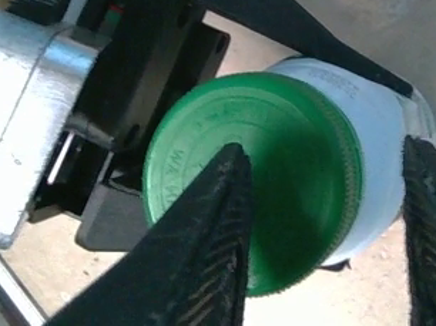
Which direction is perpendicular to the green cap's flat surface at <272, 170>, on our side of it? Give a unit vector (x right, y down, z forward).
[-0.26, 0.09, -0.96]

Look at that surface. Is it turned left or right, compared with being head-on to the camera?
left

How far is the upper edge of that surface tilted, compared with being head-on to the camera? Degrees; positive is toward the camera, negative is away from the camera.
6

